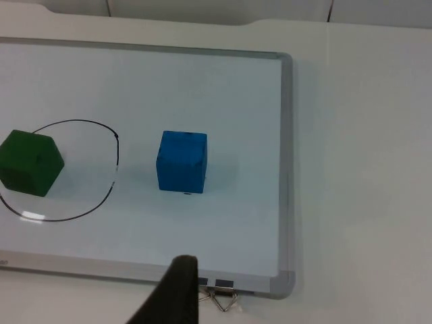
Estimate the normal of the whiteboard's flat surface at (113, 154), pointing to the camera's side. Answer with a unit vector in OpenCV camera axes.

(-0.01, -0.66, -0.75)

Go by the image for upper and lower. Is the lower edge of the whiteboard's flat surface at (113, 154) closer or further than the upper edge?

closer

